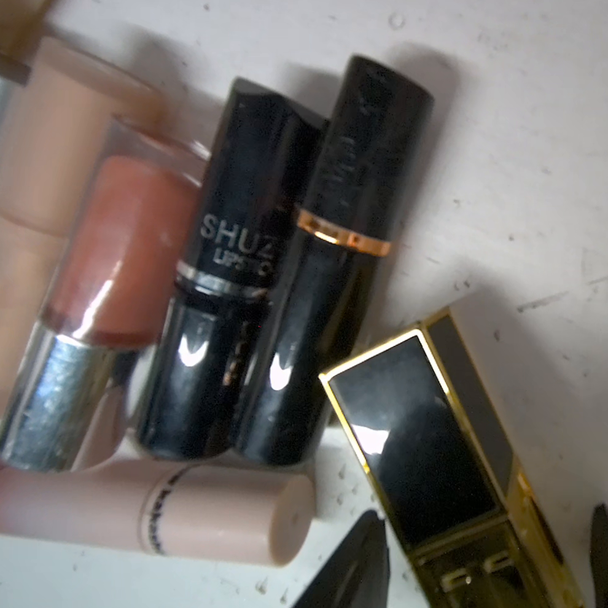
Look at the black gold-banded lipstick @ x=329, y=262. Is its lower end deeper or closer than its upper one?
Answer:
deeper
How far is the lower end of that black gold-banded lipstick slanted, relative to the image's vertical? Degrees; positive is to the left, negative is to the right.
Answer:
20
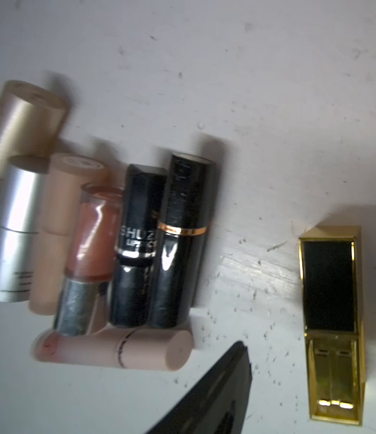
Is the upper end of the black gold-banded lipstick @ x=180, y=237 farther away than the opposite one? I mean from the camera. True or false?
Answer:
false
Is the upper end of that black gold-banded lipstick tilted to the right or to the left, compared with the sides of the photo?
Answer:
right
